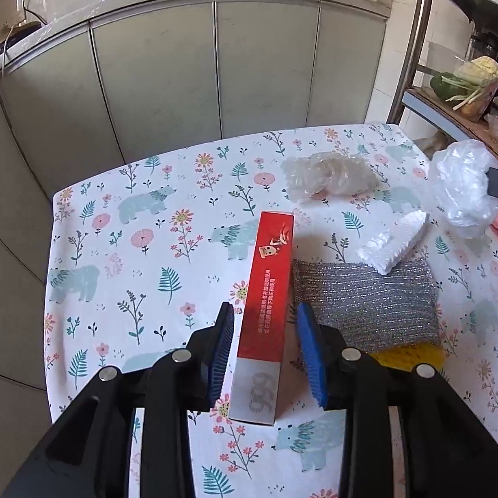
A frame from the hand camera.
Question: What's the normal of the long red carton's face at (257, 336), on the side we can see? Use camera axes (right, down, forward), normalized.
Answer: (-0.02, -0.59, -0.81)

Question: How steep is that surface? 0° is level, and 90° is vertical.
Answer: 1°

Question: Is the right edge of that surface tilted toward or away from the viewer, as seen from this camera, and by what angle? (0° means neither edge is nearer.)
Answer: 0°

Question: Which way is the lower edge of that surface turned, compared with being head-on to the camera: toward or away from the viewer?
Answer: Toward

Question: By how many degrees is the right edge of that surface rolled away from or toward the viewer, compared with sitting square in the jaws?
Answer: Away by 1°

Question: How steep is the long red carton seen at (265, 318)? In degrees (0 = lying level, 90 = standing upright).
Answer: 1°

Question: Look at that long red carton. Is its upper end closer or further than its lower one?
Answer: Further

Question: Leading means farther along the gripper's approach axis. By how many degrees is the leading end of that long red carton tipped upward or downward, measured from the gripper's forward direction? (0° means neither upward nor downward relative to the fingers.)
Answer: Up by 38°

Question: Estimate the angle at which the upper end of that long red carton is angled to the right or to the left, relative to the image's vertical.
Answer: Right by 7°

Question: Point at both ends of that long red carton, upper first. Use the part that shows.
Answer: (277, 212) and (252, 423)

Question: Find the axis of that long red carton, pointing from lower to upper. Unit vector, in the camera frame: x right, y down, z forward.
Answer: (0.15, -0.80, 0.58)

